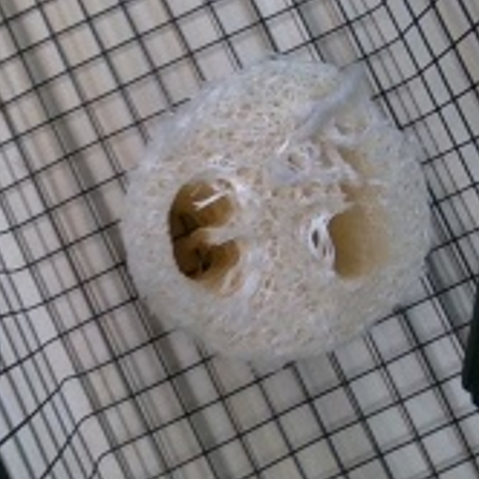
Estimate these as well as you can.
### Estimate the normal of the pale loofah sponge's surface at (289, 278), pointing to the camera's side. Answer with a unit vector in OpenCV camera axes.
x=0.07, y=0.19, z=-0.98

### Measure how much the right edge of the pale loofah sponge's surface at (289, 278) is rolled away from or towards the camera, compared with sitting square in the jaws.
2 degrees towards

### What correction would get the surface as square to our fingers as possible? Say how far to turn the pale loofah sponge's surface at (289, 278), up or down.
turn it 6 degrees down

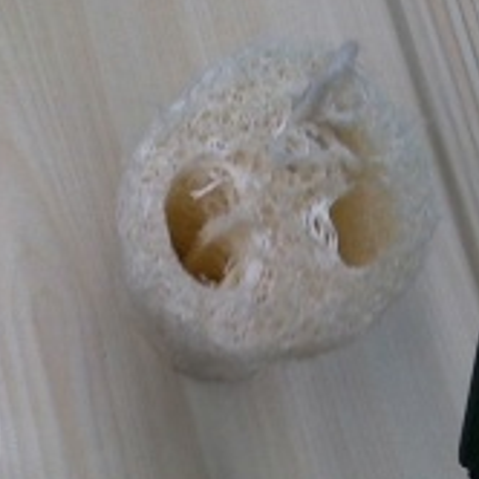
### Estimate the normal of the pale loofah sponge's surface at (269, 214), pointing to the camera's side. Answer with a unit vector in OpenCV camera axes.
x=0.08, y=-0.06, z=-0.99

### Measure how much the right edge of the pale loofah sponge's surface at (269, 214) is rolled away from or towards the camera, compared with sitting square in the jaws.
2 degrees towards

